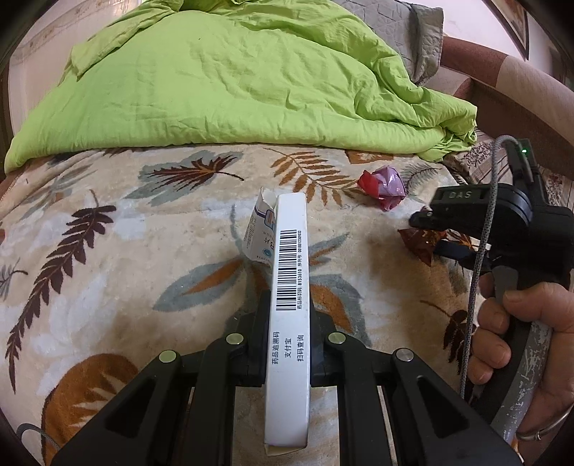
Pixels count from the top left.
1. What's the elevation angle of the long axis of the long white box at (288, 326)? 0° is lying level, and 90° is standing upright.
8 degrees
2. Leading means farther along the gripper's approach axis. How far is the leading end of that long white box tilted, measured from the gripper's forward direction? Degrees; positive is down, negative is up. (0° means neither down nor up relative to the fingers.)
-38
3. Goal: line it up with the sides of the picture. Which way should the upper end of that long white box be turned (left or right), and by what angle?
turn it left by 1 degree
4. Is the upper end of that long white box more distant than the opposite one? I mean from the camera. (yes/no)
yes
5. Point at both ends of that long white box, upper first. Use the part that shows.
(289, 192) and (285, 456)
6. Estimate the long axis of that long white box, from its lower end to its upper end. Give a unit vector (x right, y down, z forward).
x=0.01, y=-0.79, z=0.61
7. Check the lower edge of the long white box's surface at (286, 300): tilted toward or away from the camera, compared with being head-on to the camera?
toward
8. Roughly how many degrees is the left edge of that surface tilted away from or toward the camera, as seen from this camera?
away by 3 degrees
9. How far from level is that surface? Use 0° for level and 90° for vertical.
14 degrees
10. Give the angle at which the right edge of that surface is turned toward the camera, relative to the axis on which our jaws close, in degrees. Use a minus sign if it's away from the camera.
3
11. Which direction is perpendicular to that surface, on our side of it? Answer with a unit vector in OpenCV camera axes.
x=-0.04, y=-0.61, z=-0.79
